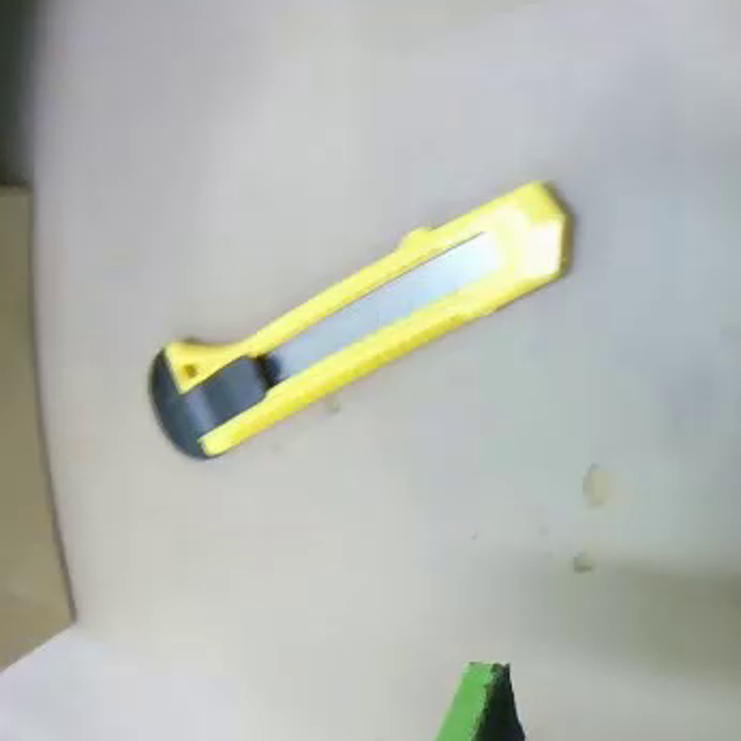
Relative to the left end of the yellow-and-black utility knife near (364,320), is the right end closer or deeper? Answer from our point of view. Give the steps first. Ends: right (569,220); left (166,433)
Axis, left to right (right, down, forward): (0.76, -0.36, -0.54)
Result: closer
